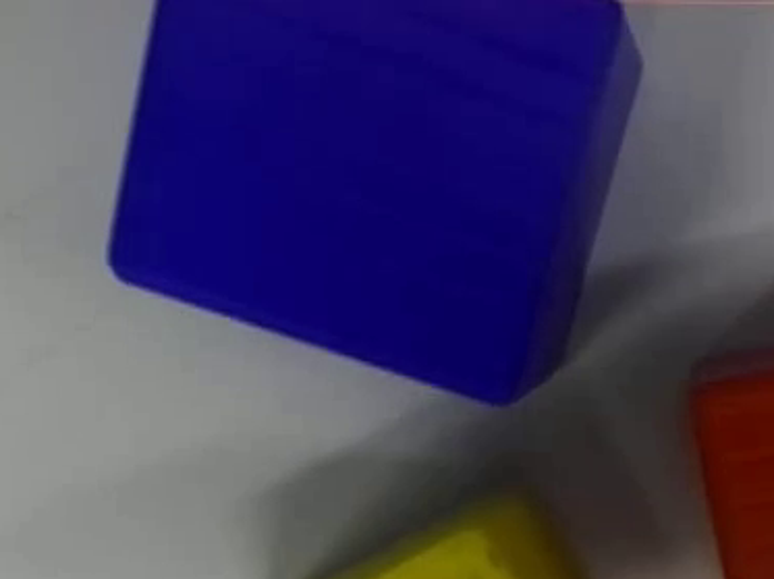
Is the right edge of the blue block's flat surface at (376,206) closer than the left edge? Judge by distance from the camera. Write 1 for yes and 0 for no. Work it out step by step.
Normal (right, down, forward): (-0.22, 0.02, -0.98)
Result: 1

